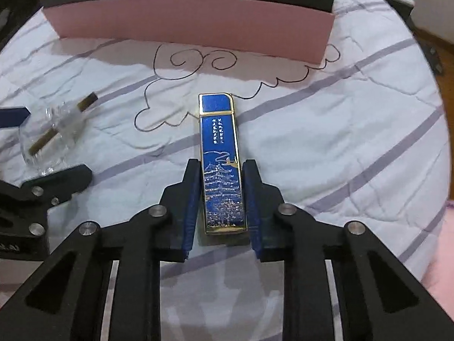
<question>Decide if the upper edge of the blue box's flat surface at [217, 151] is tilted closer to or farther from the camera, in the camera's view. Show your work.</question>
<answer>Normal (right, down, forward): x=0.01, y=-0.42, z=-0.91
Result: Farther.</answer>
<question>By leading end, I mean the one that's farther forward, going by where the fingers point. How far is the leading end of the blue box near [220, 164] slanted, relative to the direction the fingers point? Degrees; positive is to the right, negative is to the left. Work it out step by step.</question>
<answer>Ends: upper [216, 93]; lower [224, 234]
Axis, lower to upper (right, down, forward): x=-0.07, y=-0.91, z=0.40
Fingers: x=-0.03, y=-0.50, z=0.87
Result: -4</answer>
